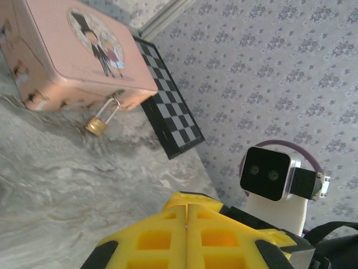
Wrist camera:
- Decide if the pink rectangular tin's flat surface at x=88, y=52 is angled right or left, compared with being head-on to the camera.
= right
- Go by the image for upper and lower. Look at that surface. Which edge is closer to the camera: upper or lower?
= lower
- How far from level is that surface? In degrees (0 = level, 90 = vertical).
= 0°
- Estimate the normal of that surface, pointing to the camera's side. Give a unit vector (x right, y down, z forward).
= (0.78, -0.44, -0.44)
